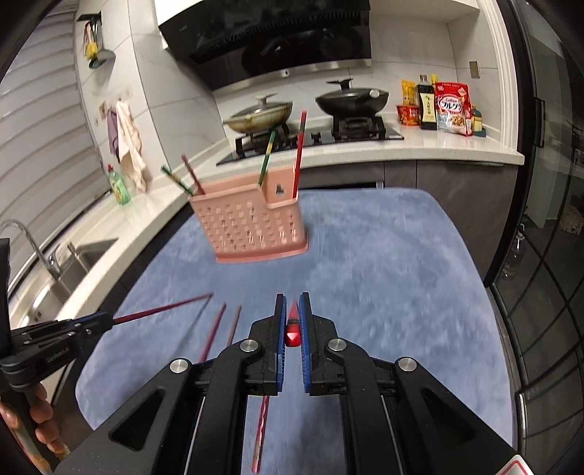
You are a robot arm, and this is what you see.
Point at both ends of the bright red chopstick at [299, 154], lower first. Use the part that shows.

[293, 198] and [304, 110]

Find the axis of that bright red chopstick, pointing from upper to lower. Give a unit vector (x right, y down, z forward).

x=-0.11, y=0.92, z=0.38

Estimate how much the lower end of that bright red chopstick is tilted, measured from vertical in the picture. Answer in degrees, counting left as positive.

7

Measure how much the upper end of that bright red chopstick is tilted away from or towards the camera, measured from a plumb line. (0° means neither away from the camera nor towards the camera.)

away from the camera by 14 degrees

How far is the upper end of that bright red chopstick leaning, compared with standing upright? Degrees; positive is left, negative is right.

-18

